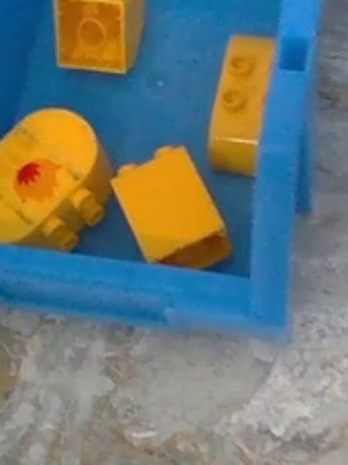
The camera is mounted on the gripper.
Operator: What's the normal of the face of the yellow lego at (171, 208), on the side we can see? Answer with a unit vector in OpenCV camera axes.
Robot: [-0.19, -0.33, -0.92]
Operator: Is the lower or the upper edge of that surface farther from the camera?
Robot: the upper edge
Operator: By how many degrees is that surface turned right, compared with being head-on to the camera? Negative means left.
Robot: -12
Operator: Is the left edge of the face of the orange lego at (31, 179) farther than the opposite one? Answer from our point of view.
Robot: yes
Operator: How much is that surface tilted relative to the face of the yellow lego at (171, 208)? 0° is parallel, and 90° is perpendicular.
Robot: 3°
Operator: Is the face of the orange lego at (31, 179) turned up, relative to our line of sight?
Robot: yes
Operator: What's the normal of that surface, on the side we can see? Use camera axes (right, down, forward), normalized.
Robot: [-0.14, -0.31, -0.94]
